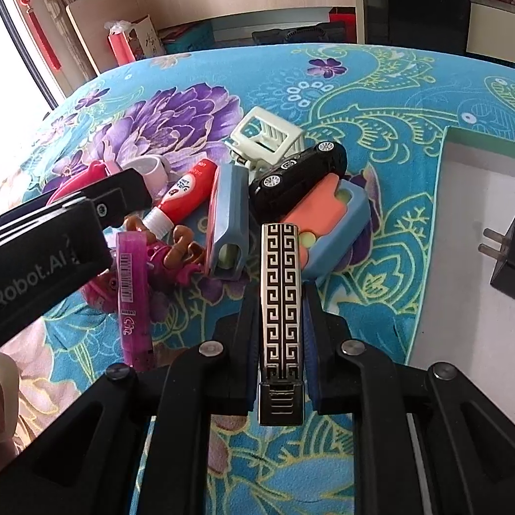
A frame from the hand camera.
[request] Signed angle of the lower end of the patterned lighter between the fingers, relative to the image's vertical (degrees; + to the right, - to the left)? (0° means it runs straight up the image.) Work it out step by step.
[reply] Ends: lower (281,425); upper (281,223)
Result: 0
